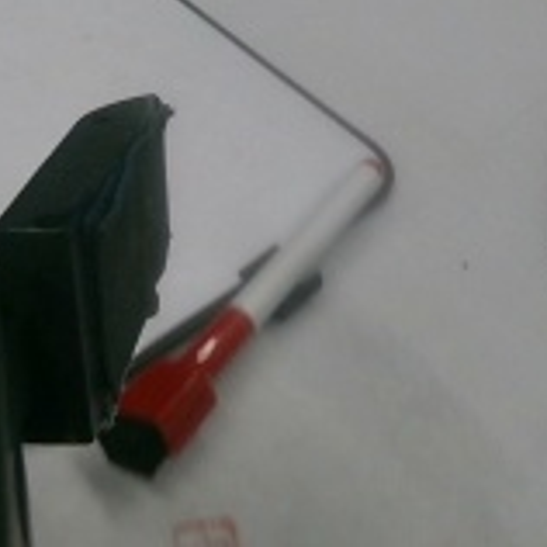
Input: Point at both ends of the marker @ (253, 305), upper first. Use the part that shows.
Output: (379, 161) and (114, 464)
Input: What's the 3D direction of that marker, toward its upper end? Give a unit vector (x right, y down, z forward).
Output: [0.51, -0.57, 0.65]
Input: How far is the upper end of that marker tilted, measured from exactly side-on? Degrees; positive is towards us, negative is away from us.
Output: -40
